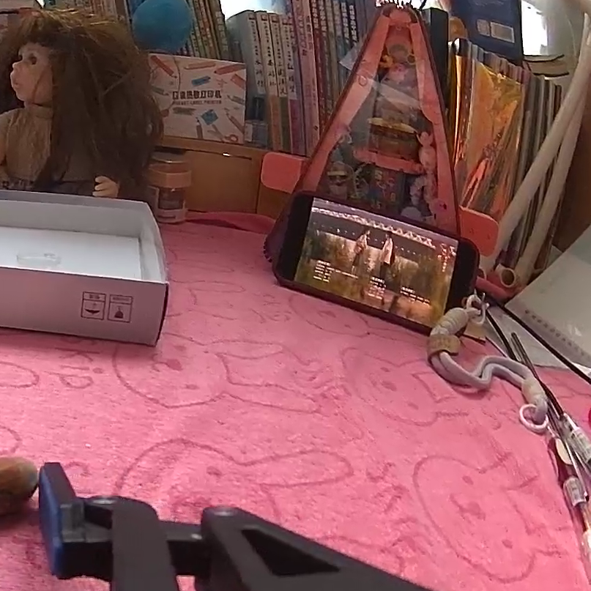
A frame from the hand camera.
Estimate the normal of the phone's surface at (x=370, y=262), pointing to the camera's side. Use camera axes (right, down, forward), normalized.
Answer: x=-0.11, y=-0.17, z=-0.98
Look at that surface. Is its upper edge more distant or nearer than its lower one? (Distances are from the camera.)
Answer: more distant
